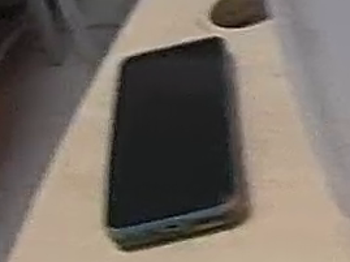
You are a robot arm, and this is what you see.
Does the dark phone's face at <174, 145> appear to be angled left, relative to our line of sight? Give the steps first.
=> Normal (right, down, forward): x=-0.33, y=-0.77, z=-0.55
Result: Yes.
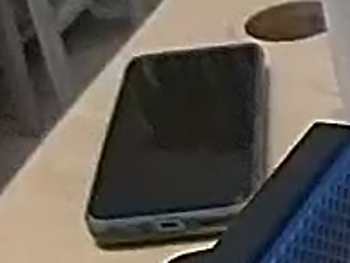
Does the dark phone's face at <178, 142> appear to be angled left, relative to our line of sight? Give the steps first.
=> Normal (right, down, forward): x=-0.22, y=-0.87, z=-0.45
Result: Yes.
